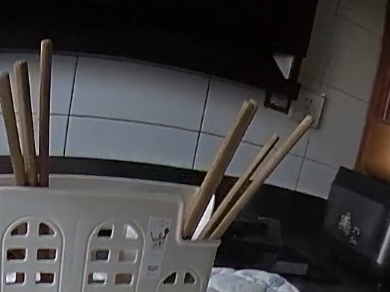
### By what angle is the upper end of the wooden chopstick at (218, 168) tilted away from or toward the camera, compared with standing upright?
25 deg toward

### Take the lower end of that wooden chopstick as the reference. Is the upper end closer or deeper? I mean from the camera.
closer

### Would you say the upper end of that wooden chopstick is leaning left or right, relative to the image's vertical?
right

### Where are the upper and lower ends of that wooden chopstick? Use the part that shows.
(254, 100) and (182, 237)

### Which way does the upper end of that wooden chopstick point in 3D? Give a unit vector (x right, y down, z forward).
x=0.36, y=-0.82, z=-0.45

